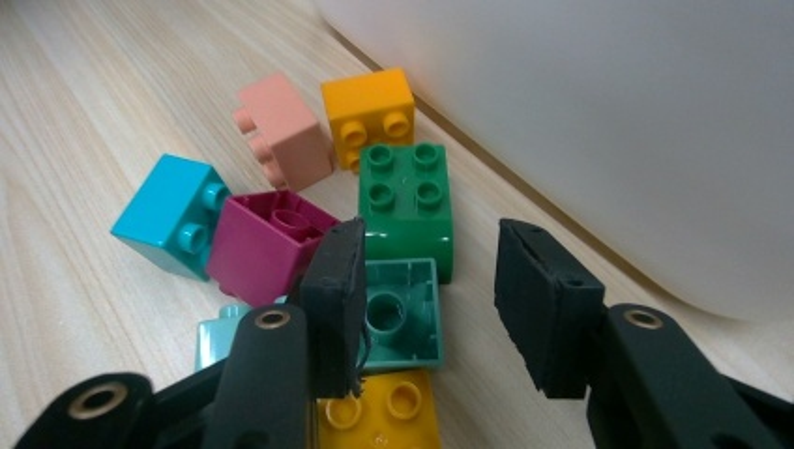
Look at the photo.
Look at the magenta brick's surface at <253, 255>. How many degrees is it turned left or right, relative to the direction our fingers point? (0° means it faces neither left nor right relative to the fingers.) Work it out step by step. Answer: Normal (right, down, forward): [-0.39, 0.15, -0.91]
Fingers: [-0.01, -0.31, 0.95]
Result: Left by 24 degrees
